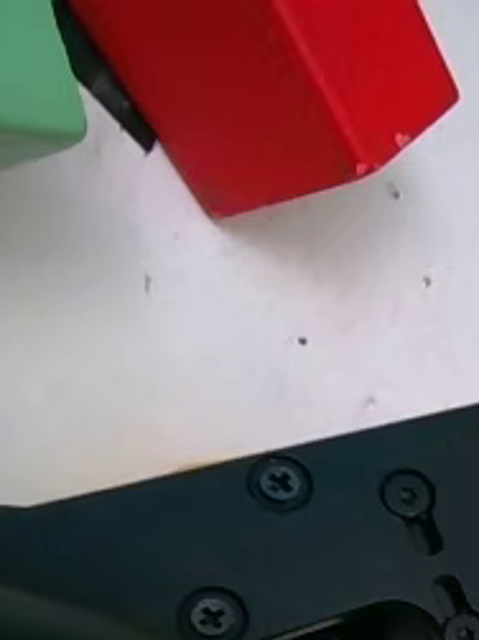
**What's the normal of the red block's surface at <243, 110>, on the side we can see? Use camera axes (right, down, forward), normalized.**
x=-0.51, y=0.58, z=-0.64

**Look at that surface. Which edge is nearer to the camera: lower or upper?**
upper

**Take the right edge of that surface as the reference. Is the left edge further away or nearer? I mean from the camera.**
further away

